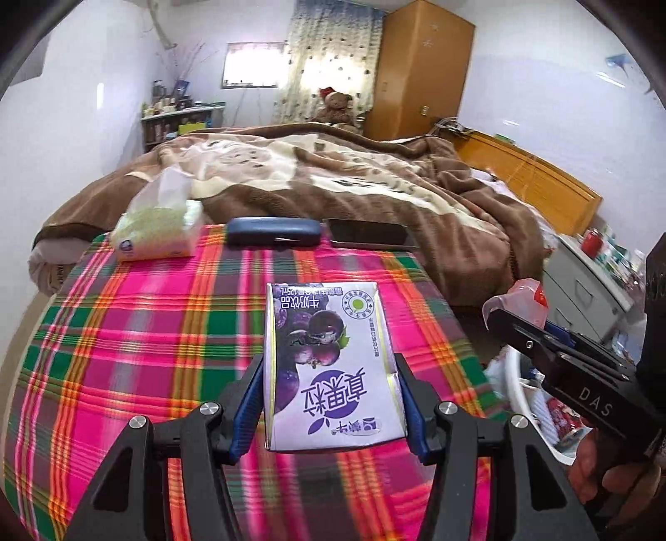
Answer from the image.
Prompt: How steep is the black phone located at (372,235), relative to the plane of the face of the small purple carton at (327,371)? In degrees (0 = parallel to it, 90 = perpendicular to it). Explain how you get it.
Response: Ends: right (419,241); left (325,231)
Axis, left to right (right, down, forward): x=0.97, y=0.04, z=0.23
Other normal: x=0.08, y=-0.59, z=-0.80
Result: 8 deg.

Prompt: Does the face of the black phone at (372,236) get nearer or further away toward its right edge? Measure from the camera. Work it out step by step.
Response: Normal (right, down, forward): x=0.18, y=-0.74, z=-0.65
Result: Further away.

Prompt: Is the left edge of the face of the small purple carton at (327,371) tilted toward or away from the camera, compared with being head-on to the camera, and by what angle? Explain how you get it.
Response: Normal (right, down, forward): x=0.08, y=-0.59, z=-0.80
Result: 4 deg toward.

